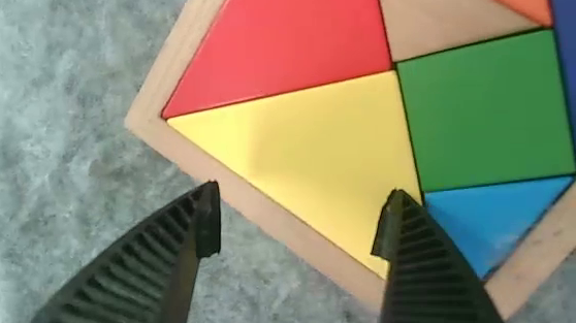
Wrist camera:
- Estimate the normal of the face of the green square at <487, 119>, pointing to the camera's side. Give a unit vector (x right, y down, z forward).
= (-0.25, 0.20, -0.95)
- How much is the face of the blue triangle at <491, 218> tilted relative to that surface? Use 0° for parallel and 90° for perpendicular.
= 1°
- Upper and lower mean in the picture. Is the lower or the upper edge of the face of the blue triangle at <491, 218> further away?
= the lower edge
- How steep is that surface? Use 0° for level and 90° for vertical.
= 2°
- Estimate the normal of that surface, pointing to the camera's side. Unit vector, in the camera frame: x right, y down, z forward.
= (-0.26, 0.22, -0.94)
